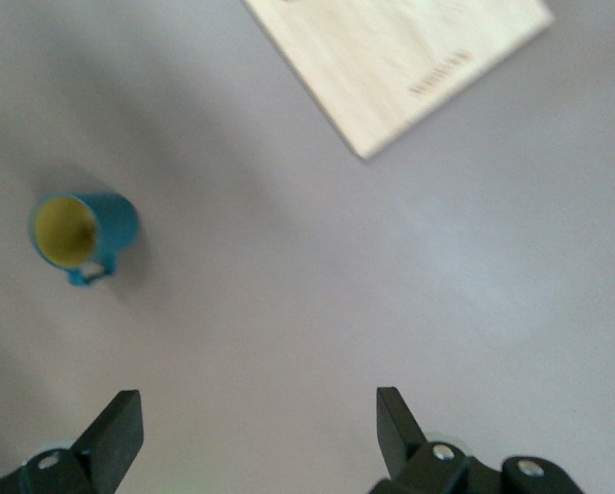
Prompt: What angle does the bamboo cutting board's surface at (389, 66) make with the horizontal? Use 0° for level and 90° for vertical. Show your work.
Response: Normal (right, down, forward): x=-0.07, y=0.19, z=-0.98
Up: x=-0.06, y=0.17, z=-0.98
Result: 1°

